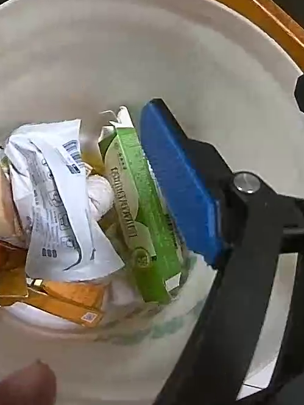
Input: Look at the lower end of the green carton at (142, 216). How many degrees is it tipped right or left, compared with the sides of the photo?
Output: right by 16°
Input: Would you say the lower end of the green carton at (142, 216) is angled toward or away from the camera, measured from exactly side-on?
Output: away
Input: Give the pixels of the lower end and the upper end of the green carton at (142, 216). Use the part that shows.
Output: (166, 304) and (115, 126)
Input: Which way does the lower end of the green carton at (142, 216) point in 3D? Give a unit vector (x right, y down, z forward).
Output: x=0.30, y=0.95, z=0.11
